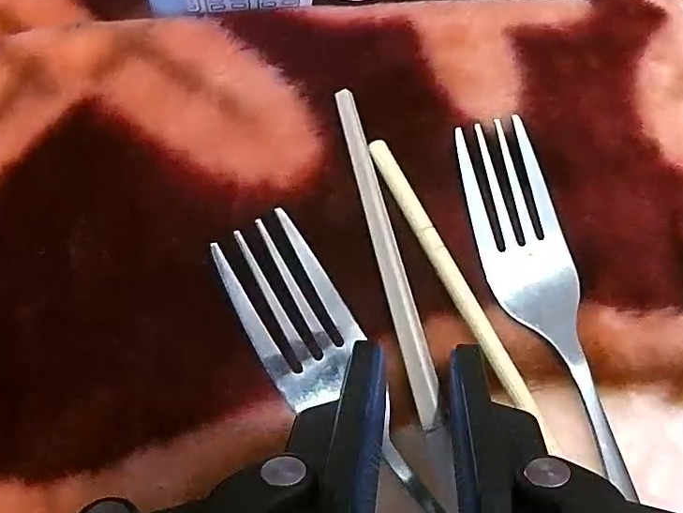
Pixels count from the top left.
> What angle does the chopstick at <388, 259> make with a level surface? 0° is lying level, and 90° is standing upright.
2 deg
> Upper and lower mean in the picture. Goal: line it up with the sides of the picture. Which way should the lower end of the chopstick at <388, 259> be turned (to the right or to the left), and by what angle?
turn it to the left by 16 deg
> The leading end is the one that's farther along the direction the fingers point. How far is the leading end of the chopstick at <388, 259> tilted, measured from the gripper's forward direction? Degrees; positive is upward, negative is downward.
52
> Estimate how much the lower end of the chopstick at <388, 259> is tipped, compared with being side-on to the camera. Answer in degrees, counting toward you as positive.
20
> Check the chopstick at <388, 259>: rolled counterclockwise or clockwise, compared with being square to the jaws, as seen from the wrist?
counterclockwise
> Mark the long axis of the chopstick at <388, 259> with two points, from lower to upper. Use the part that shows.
<437, 427> and <342, 89>
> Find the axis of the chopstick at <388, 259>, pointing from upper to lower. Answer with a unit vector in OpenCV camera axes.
(0.23, 0.91, -0.33)
